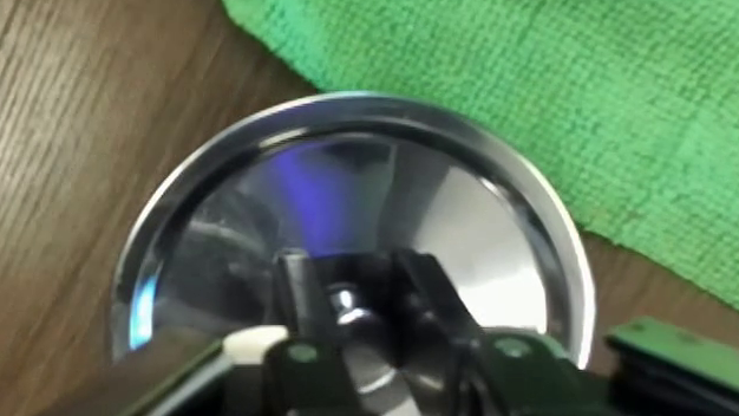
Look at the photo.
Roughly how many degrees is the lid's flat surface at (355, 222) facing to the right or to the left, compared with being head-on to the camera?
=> 5° right
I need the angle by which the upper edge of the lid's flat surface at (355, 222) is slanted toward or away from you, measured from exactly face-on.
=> 7° toward
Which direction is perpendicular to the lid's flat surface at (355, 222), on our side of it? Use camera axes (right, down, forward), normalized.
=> [0.10, 0.10, -0.99]
